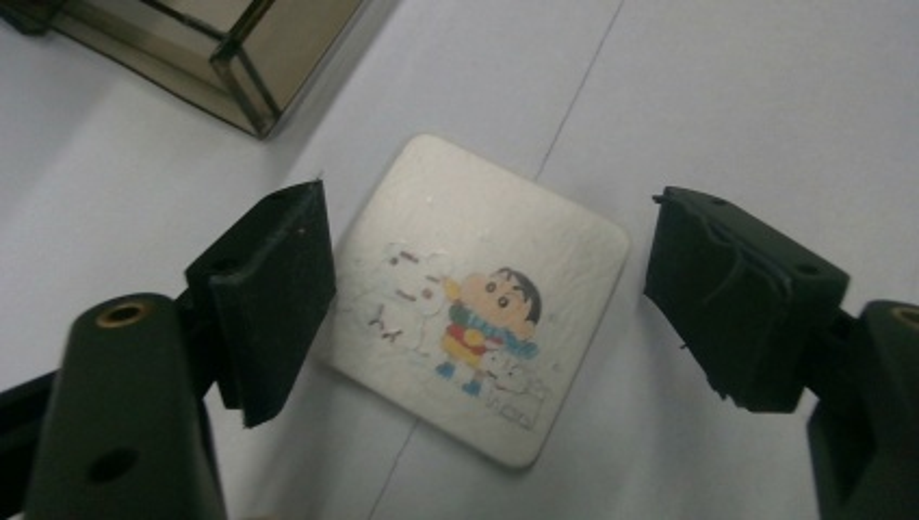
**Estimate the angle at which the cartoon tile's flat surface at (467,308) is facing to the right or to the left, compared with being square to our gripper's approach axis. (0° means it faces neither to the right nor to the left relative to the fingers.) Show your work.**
Normal (right, down, forward): [-0.01, -0.24, -0.97]
Fingers: [0.00, -0.30, 0.95]
Result: 1 deg to the left

